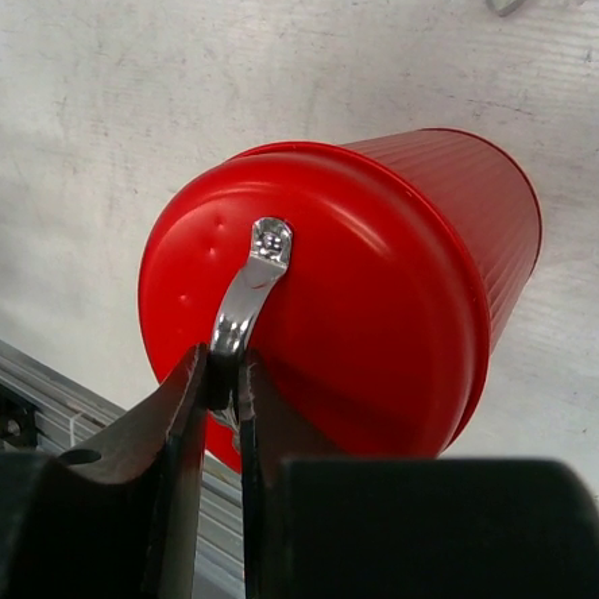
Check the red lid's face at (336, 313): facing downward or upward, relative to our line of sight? Down.
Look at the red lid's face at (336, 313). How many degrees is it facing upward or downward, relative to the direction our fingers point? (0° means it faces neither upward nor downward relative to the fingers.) Up by 30 degrees.
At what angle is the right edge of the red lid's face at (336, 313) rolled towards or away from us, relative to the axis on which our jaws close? Towards by 29 degrees.
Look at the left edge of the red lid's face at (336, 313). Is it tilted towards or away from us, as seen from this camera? Away.
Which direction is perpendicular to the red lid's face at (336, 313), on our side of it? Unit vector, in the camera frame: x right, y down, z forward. x=-0.40, y=0.31, z=-0.86
